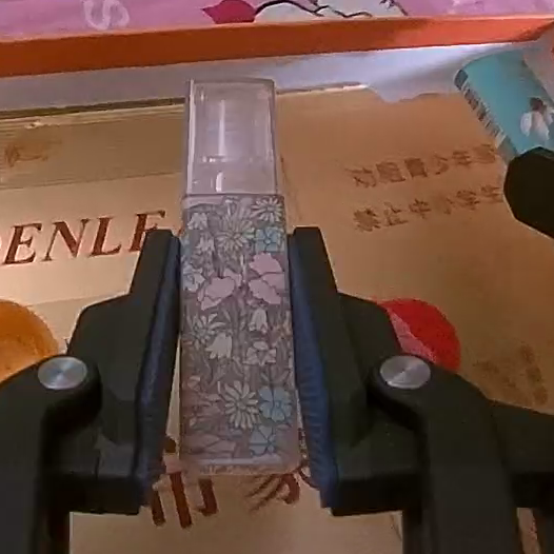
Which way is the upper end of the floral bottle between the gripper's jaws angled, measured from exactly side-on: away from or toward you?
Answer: Away.
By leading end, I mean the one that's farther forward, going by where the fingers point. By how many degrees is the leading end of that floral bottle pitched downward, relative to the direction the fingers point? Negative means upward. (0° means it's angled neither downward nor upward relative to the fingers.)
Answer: -36
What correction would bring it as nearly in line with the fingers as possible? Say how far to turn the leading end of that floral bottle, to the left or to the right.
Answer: Turn it 2° right.
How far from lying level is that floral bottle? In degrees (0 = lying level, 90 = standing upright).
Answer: 0°.
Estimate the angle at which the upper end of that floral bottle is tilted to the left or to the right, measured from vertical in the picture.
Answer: 2° left.
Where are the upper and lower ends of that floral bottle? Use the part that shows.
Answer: (227, 78) and (240, 481)
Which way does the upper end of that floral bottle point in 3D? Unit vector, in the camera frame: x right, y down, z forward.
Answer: x=-0.06, y=-0.93, z=0.36
